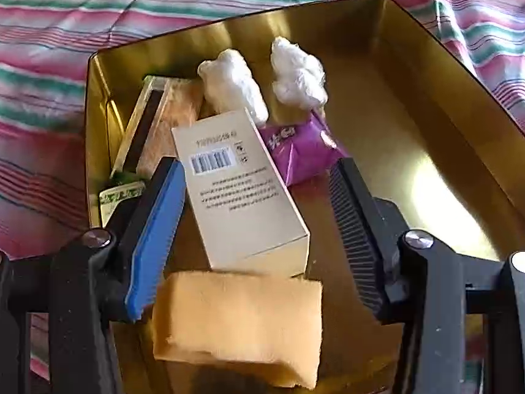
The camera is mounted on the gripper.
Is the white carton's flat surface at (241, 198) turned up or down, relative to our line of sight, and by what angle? 32° up.
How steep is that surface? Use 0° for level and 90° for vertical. 5°.
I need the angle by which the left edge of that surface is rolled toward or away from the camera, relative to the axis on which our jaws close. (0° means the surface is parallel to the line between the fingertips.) 3° away.
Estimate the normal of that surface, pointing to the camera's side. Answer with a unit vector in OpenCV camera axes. (-0.03, -0.53, -0.85)
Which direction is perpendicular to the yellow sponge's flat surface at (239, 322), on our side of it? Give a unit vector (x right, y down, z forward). (0.40, -0.45, -0.80)
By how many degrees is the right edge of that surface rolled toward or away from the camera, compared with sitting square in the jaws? 22° away.
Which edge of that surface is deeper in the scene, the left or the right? Right.
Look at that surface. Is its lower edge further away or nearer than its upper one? Nearer.
